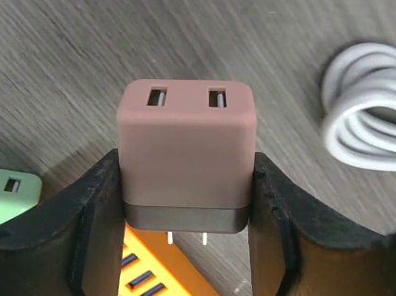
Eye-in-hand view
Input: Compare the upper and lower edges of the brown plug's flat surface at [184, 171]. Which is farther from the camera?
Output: lower
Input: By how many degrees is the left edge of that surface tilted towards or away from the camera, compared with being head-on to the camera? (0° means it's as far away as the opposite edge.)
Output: 4° away
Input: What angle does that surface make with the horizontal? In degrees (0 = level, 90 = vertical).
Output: 14°
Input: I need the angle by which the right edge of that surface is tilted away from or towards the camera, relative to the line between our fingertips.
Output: 3° towards
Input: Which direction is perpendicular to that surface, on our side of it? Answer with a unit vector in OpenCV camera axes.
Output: (-0.04, 0.46, -0.89)
